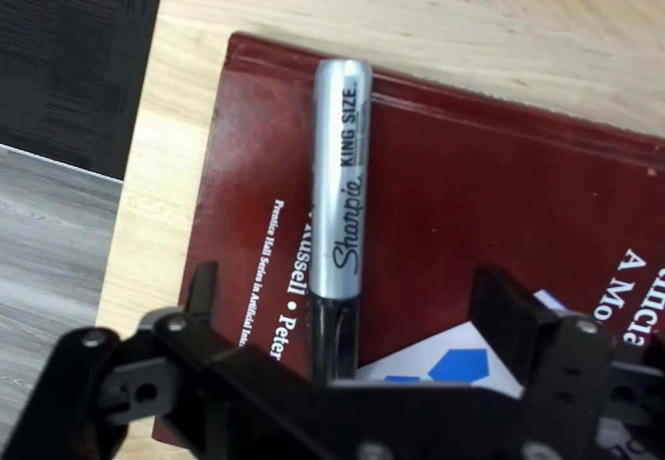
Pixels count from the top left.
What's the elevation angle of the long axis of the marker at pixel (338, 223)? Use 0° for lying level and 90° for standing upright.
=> 0 deg.
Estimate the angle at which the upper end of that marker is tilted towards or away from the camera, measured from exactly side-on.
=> 19 deg towards the camera.
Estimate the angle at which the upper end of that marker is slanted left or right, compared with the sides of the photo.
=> 2 deg right.
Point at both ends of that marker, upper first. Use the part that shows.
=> (344, 59) and (332, 385)
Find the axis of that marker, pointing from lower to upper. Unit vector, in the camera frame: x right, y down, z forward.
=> [0.03, -0.95, -0.30]
